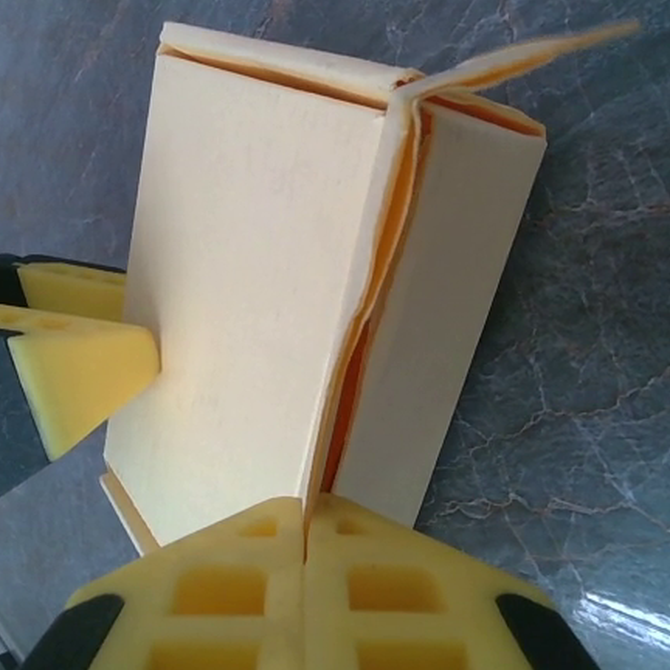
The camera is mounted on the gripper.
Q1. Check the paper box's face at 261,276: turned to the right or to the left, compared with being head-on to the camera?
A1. left

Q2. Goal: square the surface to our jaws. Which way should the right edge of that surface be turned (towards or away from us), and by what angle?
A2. turn it away from us by 51°

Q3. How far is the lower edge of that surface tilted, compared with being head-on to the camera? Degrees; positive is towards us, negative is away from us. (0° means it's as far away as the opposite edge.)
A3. -5

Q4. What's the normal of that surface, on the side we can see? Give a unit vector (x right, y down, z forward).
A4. [-0.75, 0.10, -0.65]

